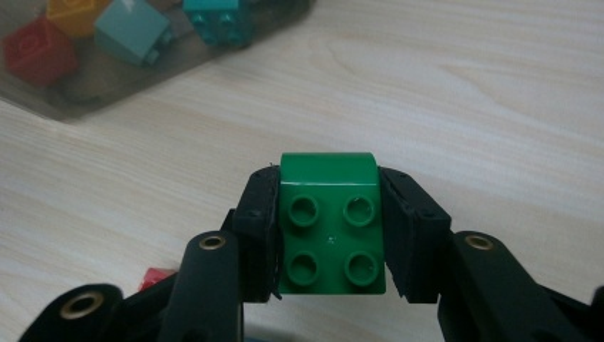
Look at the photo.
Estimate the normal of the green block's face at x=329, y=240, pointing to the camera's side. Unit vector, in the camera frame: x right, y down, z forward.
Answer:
(-0.04, -0.13, -0.99)
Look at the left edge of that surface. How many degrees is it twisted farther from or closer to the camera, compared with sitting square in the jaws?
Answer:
Farther by 3°
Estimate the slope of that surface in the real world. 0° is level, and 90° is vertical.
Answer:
13°
